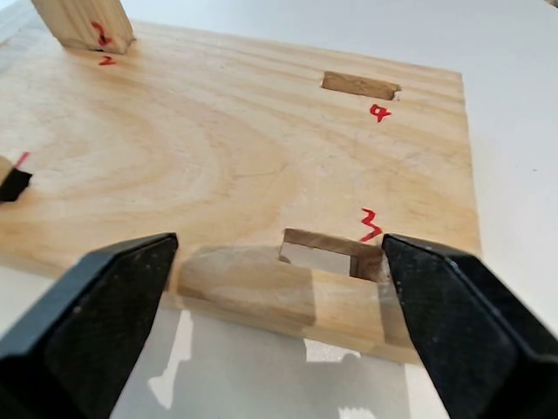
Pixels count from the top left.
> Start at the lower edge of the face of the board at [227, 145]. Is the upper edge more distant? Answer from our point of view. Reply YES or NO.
YES
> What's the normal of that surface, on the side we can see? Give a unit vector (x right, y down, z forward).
[0.03, -0.52, -0.85]
